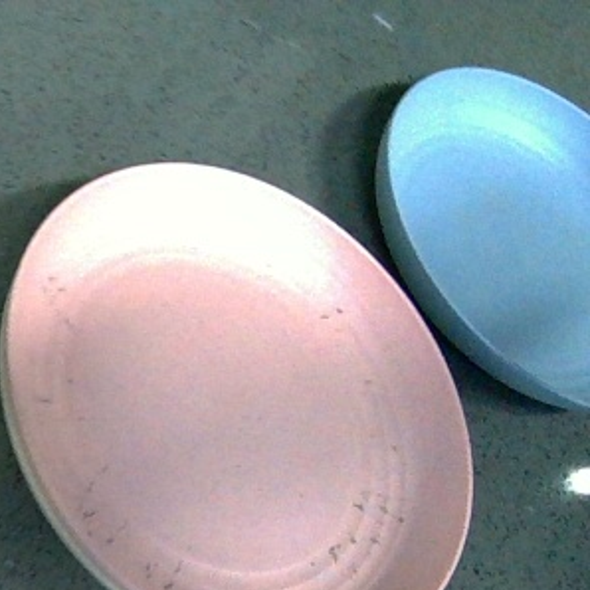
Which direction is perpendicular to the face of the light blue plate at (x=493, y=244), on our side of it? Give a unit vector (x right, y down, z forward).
[0.57, -0.51, -0.65]
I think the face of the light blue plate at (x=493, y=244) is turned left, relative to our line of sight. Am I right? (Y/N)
N
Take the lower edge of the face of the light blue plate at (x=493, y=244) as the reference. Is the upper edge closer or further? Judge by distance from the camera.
Further.
